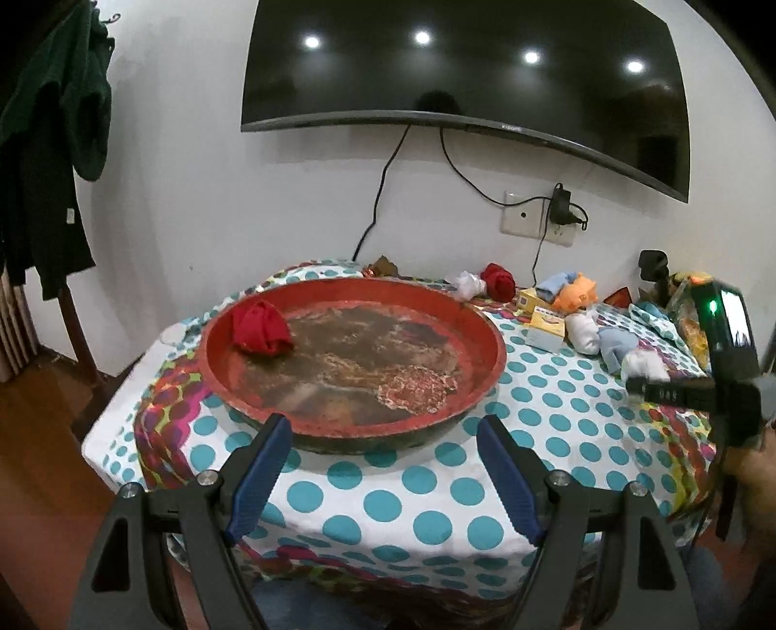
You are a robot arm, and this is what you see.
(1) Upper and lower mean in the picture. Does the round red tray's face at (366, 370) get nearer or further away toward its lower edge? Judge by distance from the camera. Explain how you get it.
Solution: Normal (right, down, forward): (0.06, -0.91, -0.41)
Result: nearer
